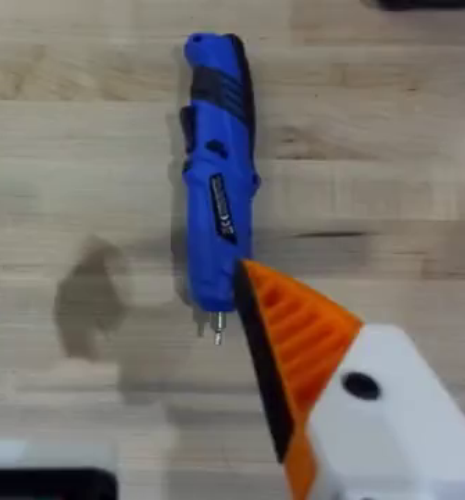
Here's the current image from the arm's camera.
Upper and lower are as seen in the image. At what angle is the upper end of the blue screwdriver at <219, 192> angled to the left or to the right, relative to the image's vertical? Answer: to the right by 3°
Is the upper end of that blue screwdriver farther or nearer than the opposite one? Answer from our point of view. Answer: farther
